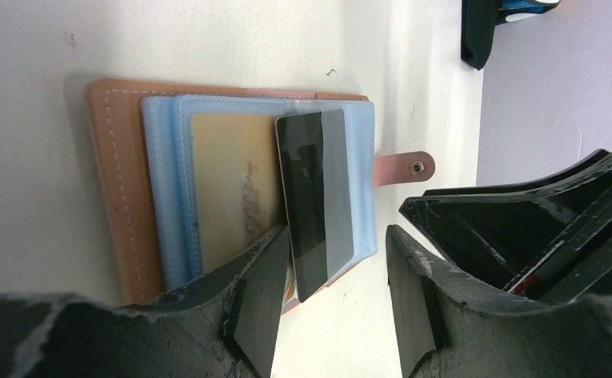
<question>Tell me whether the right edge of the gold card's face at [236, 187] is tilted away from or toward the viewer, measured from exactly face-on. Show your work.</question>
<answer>Normal (right, down, forward): x=0.82, y=0.06, z=-0.57
Result: Away from the viewer.</answer>
